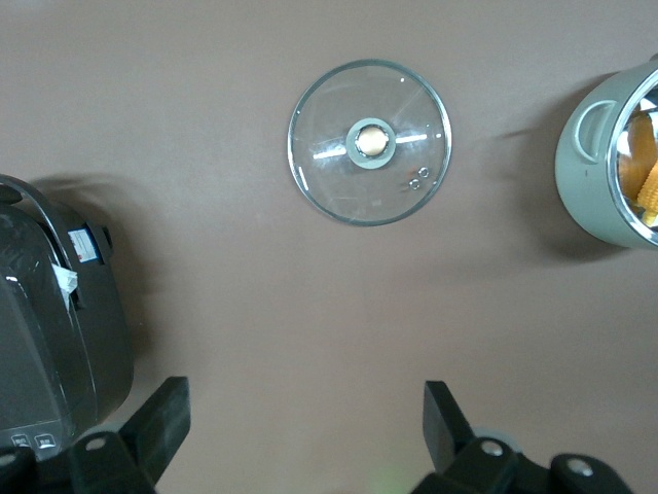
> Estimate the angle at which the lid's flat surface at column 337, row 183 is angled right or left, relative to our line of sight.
left by 1 deg
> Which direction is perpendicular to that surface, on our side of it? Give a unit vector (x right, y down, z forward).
[-0.04, 0.14, -0.99]
